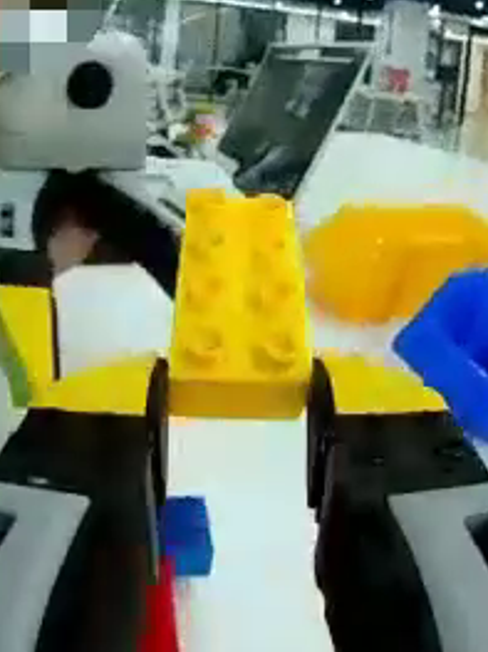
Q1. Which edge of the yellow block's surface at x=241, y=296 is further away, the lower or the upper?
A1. the upper edge

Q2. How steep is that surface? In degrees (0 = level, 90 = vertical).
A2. 20 deg

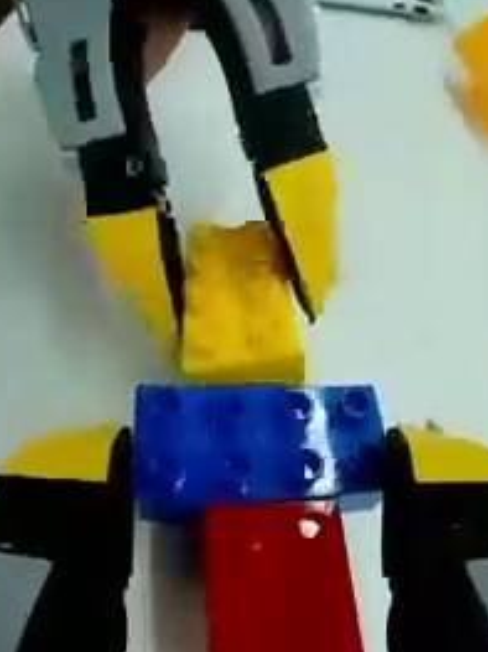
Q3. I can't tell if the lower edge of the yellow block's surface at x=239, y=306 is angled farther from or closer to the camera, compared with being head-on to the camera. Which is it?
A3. closer to the camera

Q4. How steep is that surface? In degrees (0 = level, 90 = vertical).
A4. 12 deg

